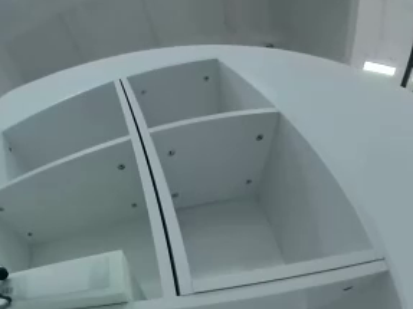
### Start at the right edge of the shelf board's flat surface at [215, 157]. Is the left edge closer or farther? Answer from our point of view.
Closer.

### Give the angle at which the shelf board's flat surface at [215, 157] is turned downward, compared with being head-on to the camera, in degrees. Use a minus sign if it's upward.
40

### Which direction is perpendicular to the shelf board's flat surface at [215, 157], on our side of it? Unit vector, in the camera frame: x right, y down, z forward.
[0.32, 0.59, -0.74]

